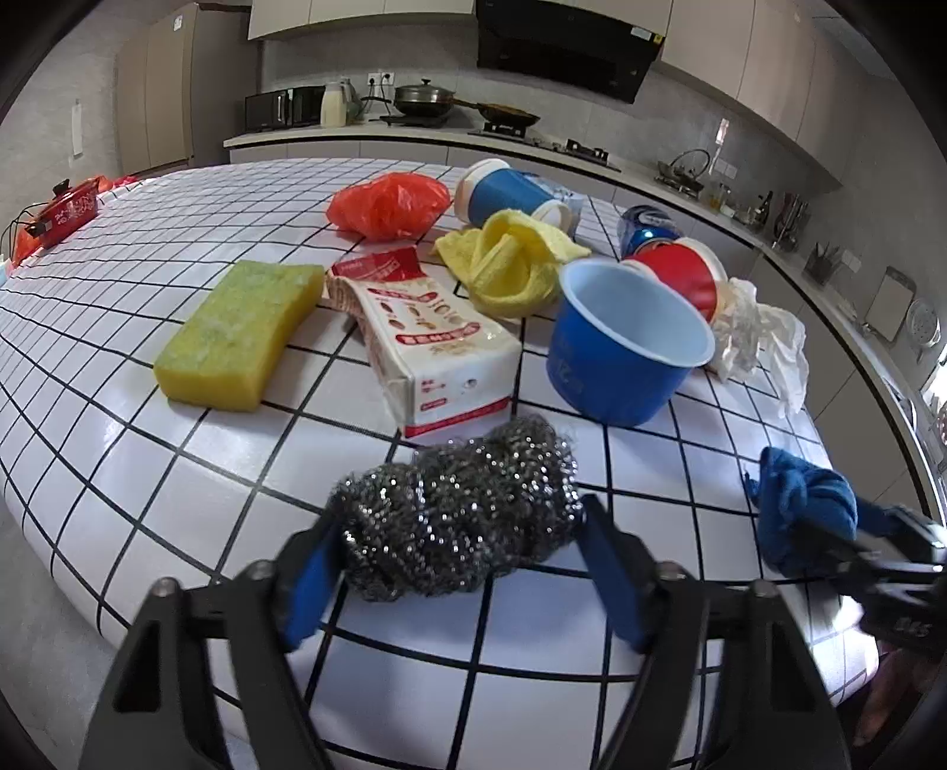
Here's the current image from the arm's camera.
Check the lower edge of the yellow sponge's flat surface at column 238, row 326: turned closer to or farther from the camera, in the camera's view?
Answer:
closer to the camera
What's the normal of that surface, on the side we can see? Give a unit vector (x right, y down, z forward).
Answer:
[0.18, -0.67, -0.72]
